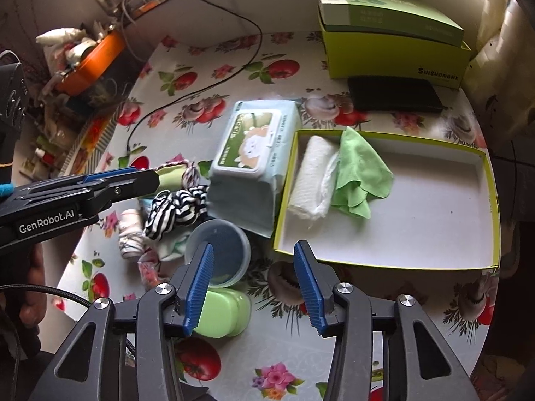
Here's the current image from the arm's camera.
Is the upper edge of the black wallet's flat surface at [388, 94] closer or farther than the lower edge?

Farther.

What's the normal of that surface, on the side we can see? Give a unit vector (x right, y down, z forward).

[-0.27, -0.34, -0.90]

